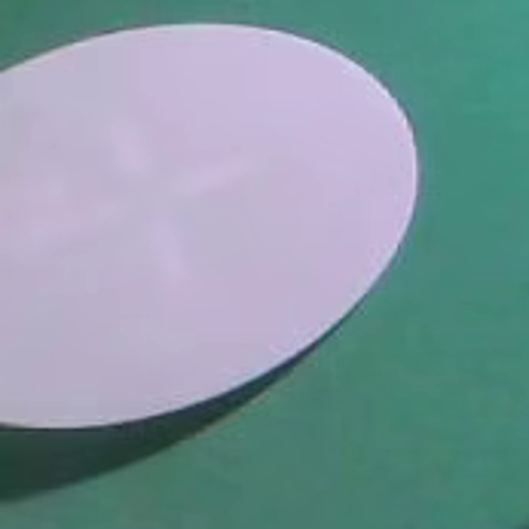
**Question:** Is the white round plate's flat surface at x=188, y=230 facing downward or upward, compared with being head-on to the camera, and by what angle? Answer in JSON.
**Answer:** {"direction": "up", "degrees": 41}

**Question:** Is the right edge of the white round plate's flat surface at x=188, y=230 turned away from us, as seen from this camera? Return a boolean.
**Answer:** False

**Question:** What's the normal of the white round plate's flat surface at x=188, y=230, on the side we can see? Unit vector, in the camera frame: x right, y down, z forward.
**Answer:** [-0.17, -0.62, -0.76]

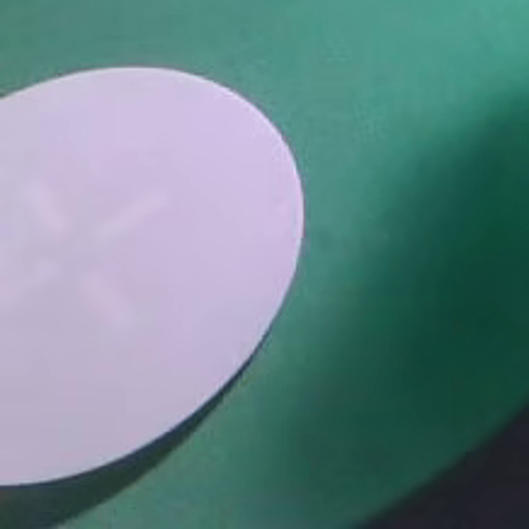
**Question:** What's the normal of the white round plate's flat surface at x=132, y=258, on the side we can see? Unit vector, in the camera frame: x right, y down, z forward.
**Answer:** [-0.29, -0.37, -0.88]

